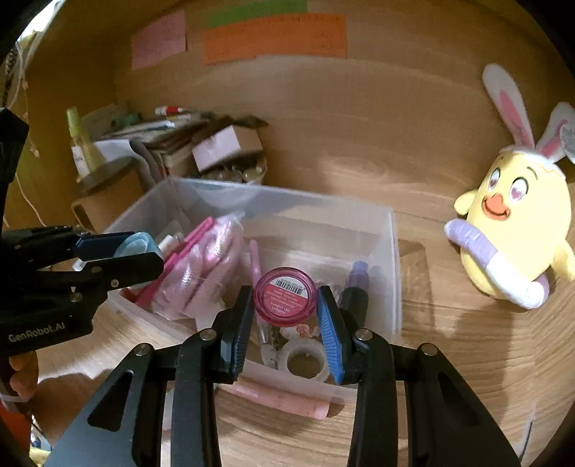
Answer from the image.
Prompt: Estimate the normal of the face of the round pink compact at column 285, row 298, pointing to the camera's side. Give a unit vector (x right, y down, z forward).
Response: [-0.04, -0.61, -0.79]

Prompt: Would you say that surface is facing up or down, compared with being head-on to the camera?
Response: up

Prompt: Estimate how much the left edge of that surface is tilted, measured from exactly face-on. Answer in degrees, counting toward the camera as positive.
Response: -3

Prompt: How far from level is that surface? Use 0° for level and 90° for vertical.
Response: 11 degrees

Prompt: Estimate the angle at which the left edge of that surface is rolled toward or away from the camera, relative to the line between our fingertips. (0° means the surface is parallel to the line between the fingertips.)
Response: away by 3 degrees

